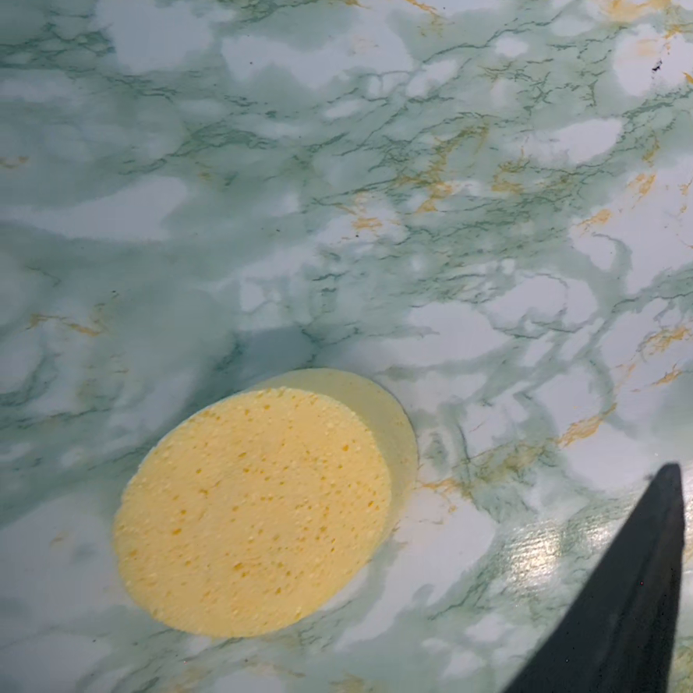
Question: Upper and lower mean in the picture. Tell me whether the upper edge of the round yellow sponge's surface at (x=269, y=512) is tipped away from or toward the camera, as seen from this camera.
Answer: toward

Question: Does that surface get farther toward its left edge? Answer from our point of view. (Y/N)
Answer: Y

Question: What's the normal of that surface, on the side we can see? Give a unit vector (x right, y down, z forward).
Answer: x=-0.36, y=0.16, z=-0.92

